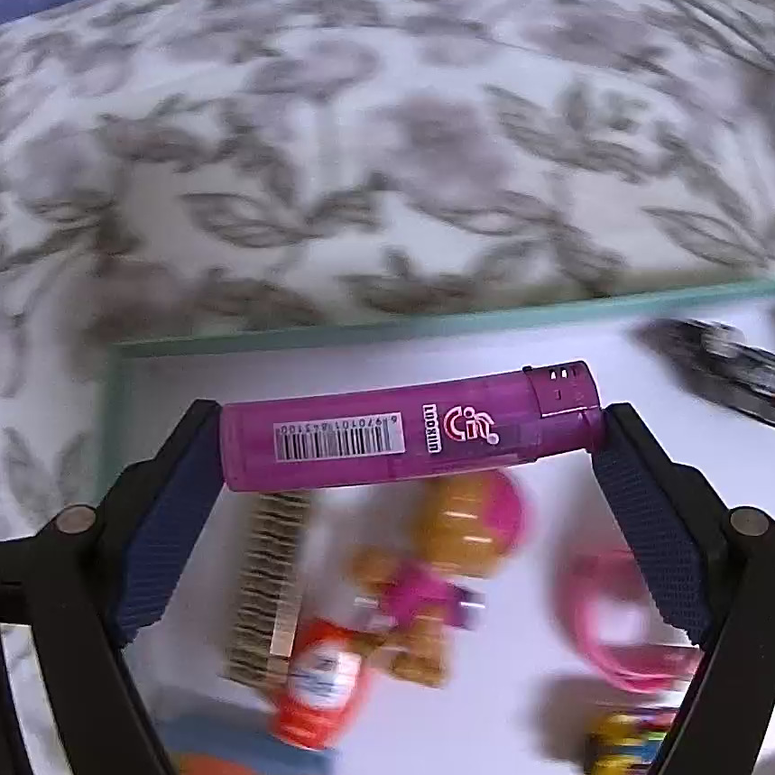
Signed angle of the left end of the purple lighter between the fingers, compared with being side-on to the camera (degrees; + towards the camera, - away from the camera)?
-3
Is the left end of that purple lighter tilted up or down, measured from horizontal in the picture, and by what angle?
8° down
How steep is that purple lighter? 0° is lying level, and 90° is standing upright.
2°
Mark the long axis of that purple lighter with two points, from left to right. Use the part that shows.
<221, 452> and <599, 400>
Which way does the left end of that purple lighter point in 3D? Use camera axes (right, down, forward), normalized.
x=-0.99, y=0.14, z=0.07
